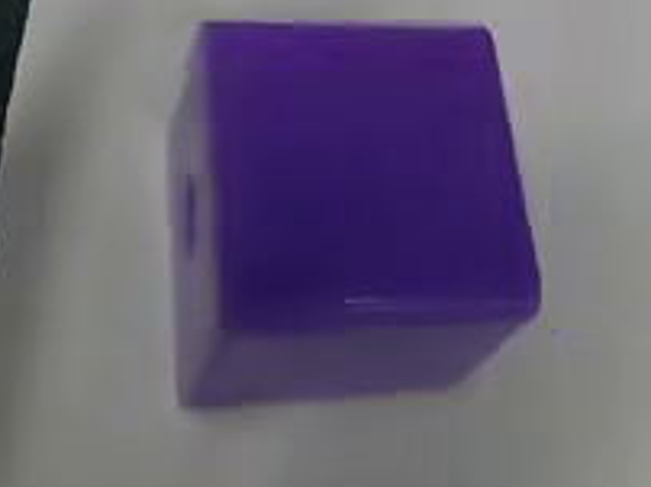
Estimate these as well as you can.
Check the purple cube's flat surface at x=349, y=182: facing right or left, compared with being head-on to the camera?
right
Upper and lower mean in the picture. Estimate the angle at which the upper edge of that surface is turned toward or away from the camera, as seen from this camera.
24 degrees away from the camera
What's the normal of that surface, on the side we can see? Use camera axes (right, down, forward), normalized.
(0.19, -0.36, -0.91)
